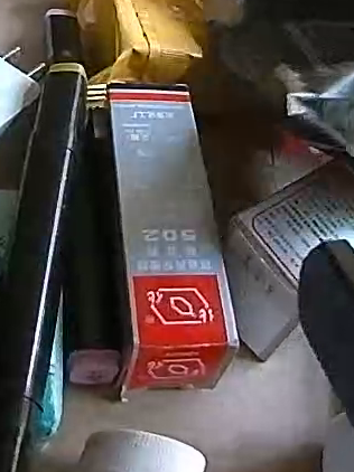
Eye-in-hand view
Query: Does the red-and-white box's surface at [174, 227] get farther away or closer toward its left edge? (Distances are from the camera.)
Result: Closer
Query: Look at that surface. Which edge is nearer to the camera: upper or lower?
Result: Lower
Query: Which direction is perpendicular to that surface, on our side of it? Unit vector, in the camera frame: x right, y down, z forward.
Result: (0.20, -0.53, -0.82)
